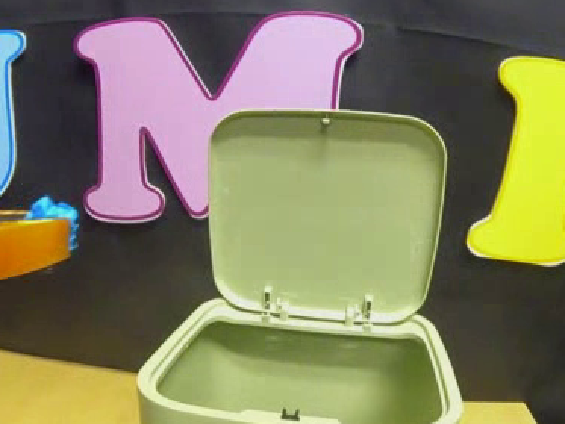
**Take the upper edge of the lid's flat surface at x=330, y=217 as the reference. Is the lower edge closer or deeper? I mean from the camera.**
deeper

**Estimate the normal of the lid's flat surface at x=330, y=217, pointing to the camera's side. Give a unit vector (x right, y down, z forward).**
x=-0.21, y=0.26, z=-0.94

